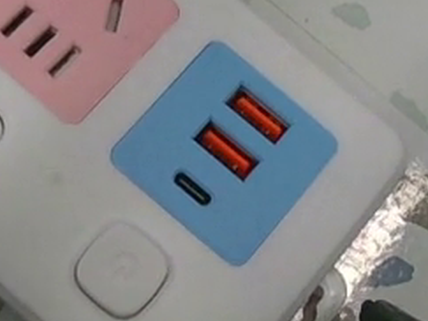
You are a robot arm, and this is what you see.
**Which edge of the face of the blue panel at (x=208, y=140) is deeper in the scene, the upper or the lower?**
The upper edge.

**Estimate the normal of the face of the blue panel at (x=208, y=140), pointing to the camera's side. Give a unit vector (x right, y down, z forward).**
(0.15, -0.26, -0.95)

